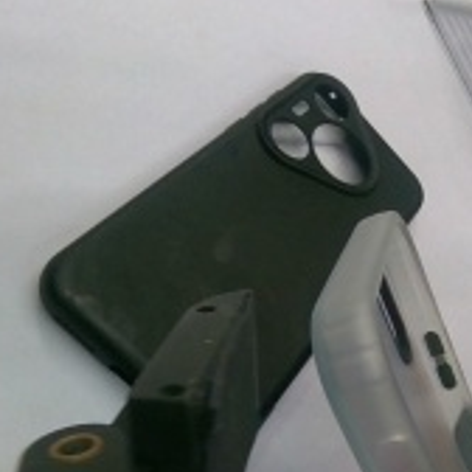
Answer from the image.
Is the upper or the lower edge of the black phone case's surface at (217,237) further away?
upper

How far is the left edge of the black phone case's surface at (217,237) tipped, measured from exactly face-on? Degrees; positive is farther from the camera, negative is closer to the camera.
-28

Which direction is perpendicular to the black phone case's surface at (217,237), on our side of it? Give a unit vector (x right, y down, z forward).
x=0.44, y=-0.45, z=-0.78

